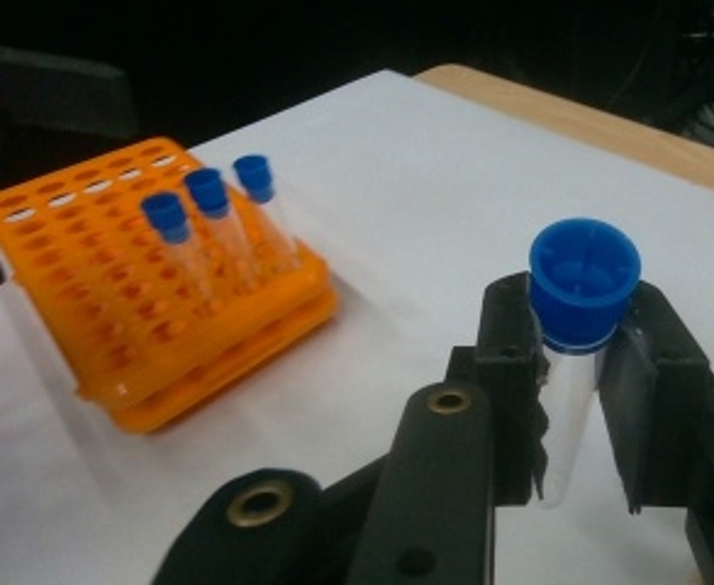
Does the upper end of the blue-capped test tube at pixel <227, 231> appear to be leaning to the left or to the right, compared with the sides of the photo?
left

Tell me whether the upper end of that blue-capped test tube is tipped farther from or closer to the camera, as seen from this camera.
closer

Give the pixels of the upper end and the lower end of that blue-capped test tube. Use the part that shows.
<198, 170> and <254, 289>

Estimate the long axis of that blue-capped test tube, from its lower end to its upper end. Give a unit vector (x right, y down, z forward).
x=-0.16, y=-0.65, z=-0.75

